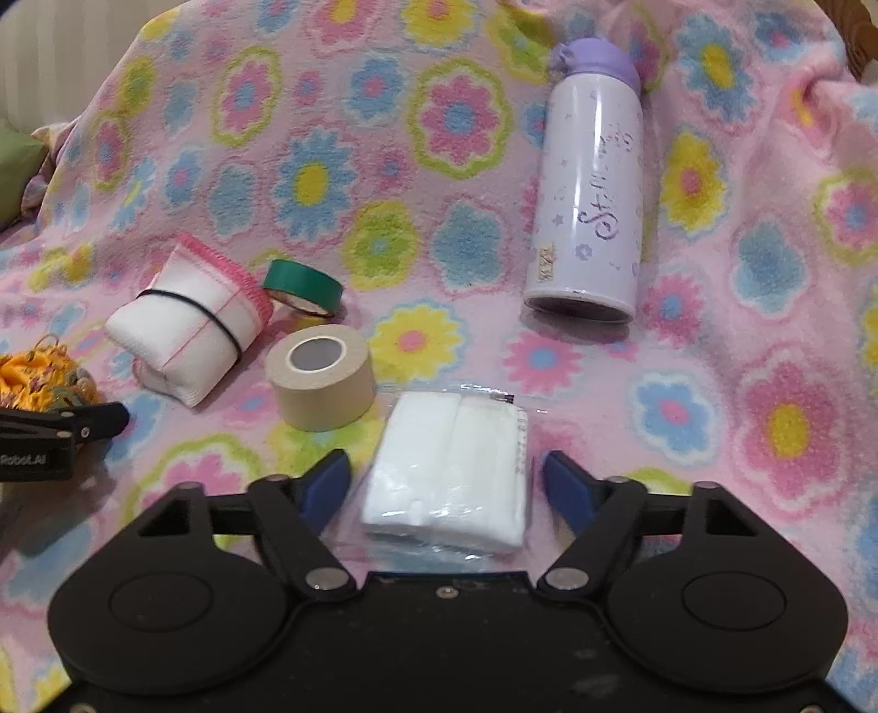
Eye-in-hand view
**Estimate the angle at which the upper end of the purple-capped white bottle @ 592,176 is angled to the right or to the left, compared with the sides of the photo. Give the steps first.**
Ends: upper 597,38; lower 577,316
Result: 4 degrees to the right

